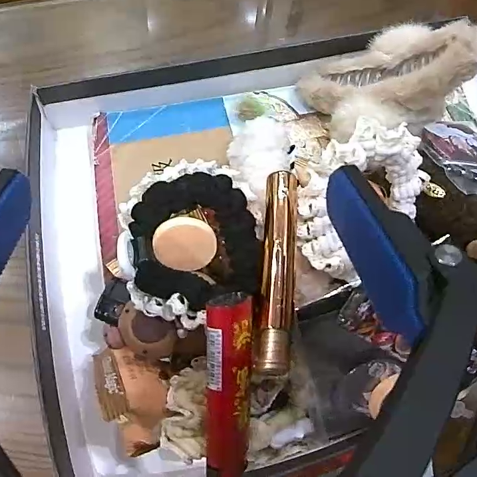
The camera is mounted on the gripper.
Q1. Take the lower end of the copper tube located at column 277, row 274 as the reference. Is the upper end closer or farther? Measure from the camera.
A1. farther

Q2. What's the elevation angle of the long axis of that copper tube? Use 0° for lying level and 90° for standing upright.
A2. 4°

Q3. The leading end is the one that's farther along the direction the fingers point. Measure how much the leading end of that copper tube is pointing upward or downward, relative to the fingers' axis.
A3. up by 27°

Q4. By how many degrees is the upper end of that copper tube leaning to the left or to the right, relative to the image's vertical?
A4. right by 3°

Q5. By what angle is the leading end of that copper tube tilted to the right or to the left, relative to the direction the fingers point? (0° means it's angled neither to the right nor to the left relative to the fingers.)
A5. right by 10°

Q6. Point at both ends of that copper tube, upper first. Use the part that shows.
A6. column 281, row 171 and column 269, row 376

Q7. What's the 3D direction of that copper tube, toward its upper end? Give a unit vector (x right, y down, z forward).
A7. [0.07, -0.92, 0.38]

